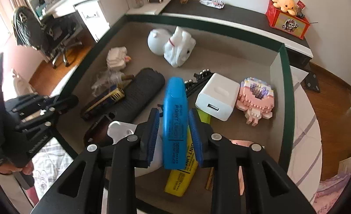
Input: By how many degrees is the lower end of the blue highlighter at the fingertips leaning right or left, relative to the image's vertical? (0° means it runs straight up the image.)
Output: Left by 1 degree.
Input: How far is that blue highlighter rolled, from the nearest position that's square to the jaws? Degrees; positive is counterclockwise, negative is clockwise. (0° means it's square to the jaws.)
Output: -1
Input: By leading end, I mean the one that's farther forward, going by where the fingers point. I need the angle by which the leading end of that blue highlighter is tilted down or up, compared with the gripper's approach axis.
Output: Up by 48 degrees.
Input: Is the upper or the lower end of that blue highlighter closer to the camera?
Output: The lower end.
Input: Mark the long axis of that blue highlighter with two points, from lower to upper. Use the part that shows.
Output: x=174, y=169 and x=175, y=77
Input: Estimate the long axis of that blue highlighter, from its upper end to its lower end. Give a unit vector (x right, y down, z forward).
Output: [-0.01, 0.96, -0.27]
